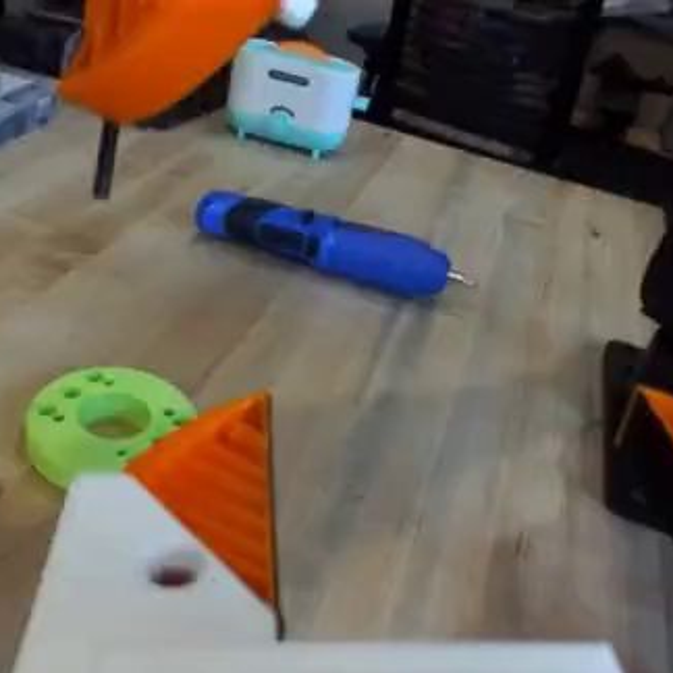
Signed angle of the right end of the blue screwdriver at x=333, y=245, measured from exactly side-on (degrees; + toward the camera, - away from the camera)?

9

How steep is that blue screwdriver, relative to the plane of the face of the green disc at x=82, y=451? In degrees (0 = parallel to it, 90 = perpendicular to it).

1 degree

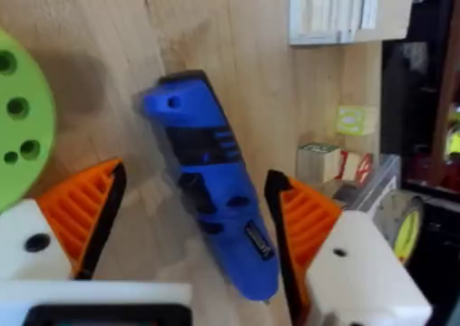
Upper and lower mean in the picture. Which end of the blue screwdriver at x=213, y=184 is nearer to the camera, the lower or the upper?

the upper end

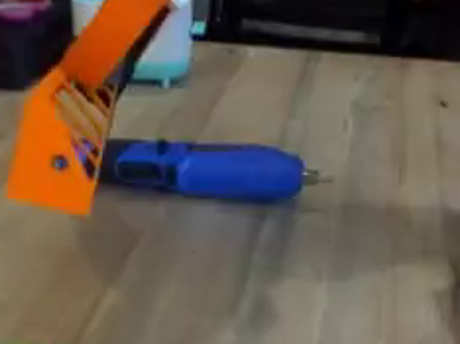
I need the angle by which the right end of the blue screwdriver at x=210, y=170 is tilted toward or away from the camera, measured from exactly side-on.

8 degrees toward the camera

